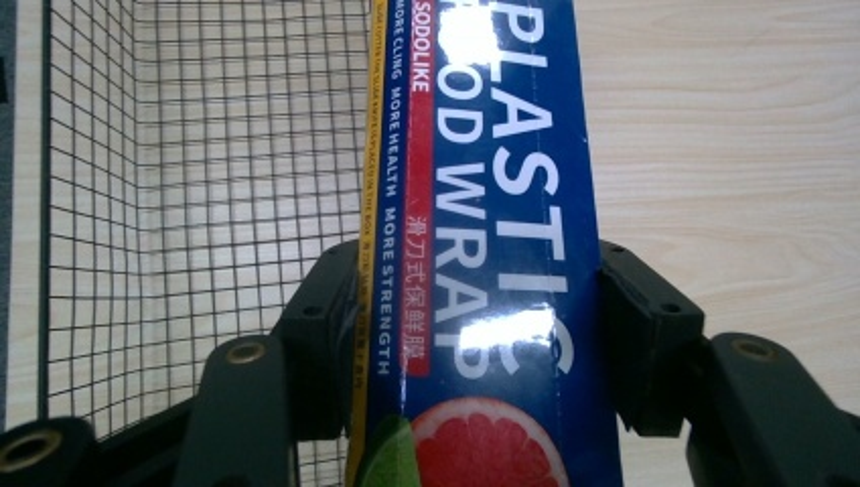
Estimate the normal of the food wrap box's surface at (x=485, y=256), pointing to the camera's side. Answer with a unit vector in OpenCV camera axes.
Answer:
x=0.22, y=-0.29, z=-0.93
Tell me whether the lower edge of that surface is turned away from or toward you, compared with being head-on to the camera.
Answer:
toward
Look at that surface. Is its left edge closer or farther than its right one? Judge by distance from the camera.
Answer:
closer
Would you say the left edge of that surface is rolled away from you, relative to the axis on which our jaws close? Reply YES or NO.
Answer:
NO
